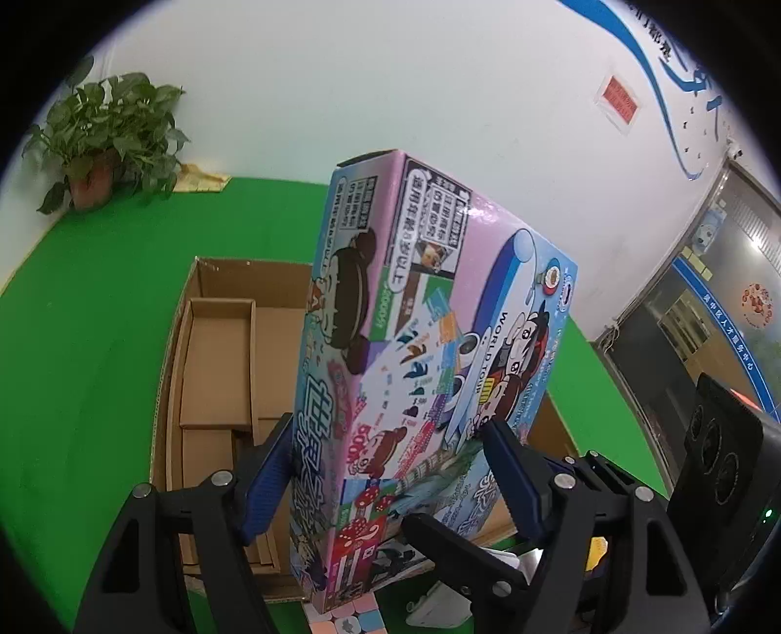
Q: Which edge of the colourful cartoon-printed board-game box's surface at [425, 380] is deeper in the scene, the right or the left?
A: The right edge.
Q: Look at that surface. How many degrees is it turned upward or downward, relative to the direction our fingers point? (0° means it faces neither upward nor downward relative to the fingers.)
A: Downward by 5°.
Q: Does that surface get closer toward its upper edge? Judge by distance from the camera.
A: Yes.
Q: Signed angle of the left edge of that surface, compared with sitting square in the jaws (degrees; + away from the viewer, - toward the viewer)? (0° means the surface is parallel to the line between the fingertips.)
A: -34
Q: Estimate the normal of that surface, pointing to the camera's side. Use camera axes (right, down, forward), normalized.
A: (0.56, 0.25, -0.79)
